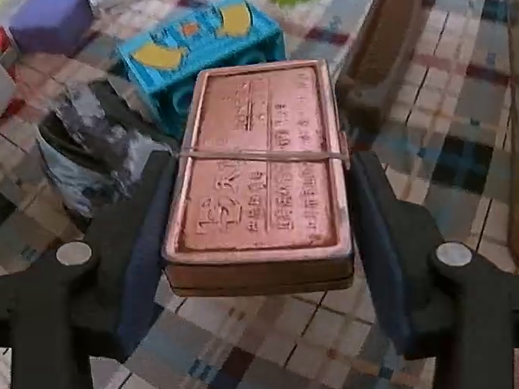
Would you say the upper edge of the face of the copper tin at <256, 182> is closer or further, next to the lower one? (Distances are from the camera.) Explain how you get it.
Normal (right, down, forward): (-0.10, -0.64, -0.76)
Result: further
